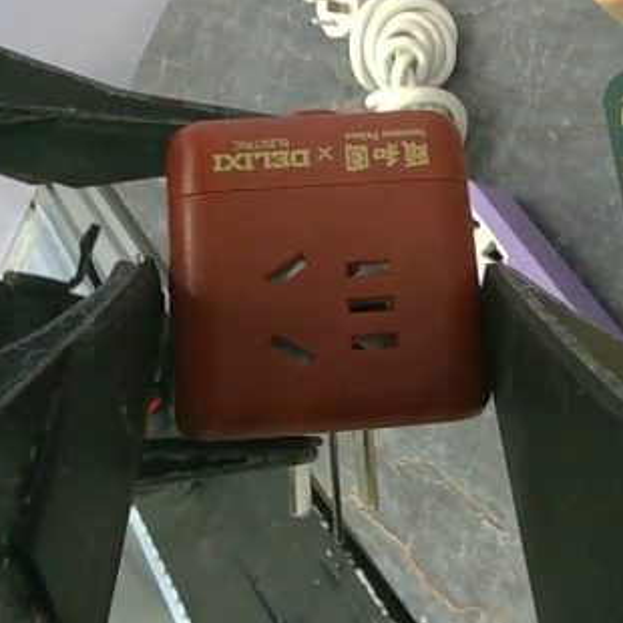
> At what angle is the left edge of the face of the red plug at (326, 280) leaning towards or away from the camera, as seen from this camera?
1 degree towards the camera.
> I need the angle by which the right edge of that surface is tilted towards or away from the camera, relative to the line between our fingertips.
1 degree away from the camera.
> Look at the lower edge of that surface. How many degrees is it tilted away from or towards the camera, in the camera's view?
5 degrees towards the camera.
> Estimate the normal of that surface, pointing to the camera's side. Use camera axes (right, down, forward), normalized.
[0.00, -0.04, -1.00]
